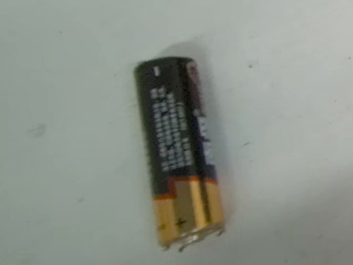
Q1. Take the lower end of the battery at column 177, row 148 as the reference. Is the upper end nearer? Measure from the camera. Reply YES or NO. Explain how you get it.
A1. Ends: upper column 162, row 56; lower column 191, row 242
Axis, lower to upper (right, down, forward): (-0.17, -0.95, 0.25)
Result: NO

